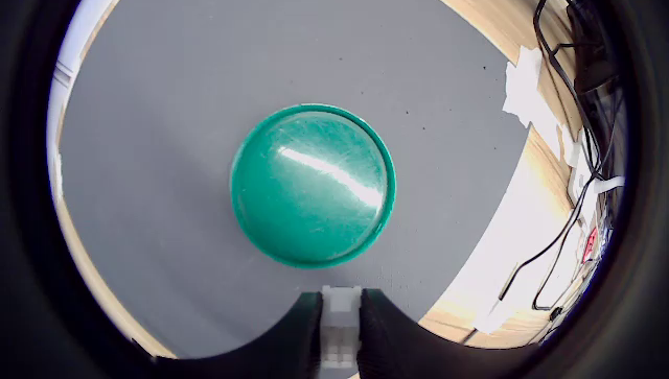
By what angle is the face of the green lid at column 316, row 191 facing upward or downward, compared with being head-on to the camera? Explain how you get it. Normal (right, down, forward): [0.08, 0.01, -1.00]
Result: Downward by 1 deg
